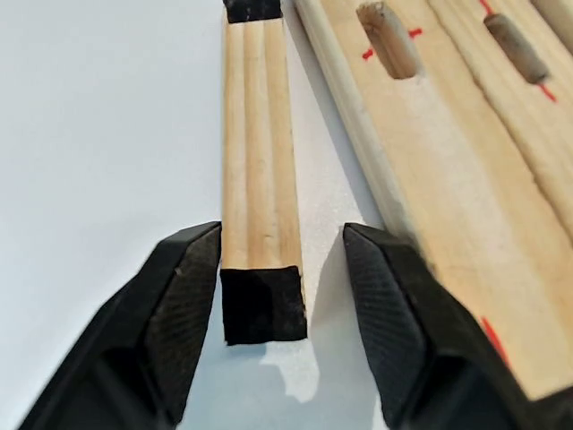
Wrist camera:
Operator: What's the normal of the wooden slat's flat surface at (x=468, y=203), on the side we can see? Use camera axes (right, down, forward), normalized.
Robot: (0.02, -0.33, -0.94)
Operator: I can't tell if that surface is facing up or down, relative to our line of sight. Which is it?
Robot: Up.
